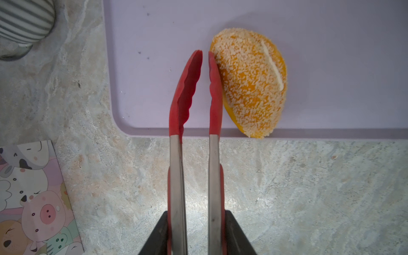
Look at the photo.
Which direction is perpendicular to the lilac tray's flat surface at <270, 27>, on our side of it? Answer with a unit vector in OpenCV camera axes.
x=-0.16, y=0.07, z=-0.98
